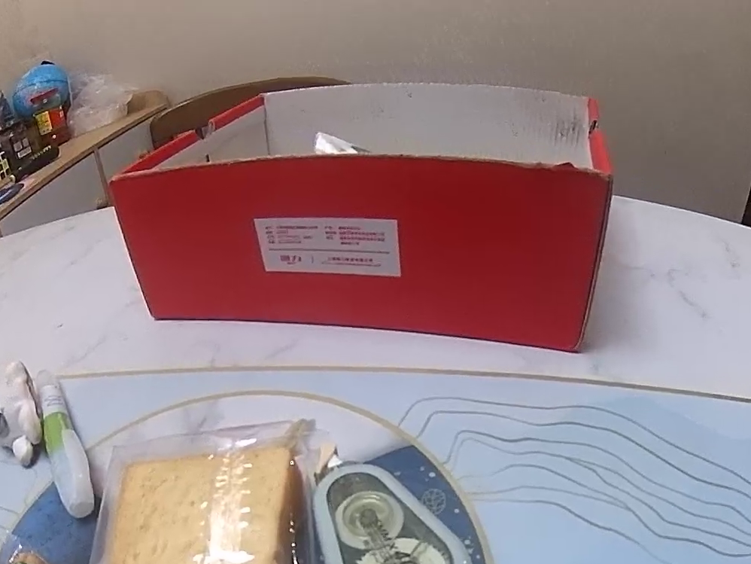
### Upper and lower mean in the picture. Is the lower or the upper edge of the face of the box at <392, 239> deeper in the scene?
the lower edge

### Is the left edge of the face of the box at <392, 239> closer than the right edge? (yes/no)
no

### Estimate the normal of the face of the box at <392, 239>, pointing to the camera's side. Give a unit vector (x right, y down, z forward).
(-0.28, 0.54, -0.79)

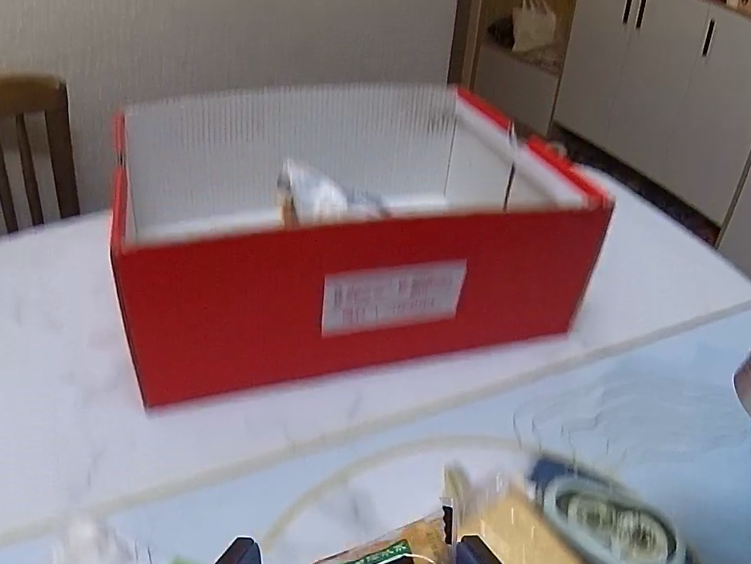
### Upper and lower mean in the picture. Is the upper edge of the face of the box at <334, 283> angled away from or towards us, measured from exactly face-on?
towards us

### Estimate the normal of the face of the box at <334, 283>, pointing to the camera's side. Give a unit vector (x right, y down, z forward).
(0.33, 0.60, -0.73)

